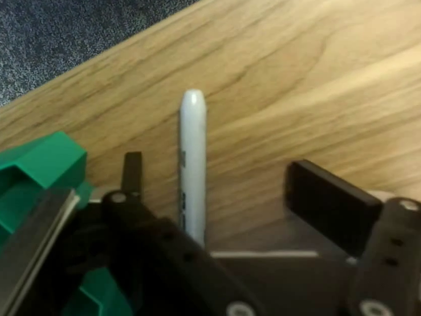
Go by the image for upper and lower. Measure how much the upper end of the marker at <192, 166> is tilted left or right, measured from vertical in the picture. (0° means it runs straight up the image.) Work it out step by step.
Ends: upper <192, 89>; lower <193, 246>
Result: 0 deg.
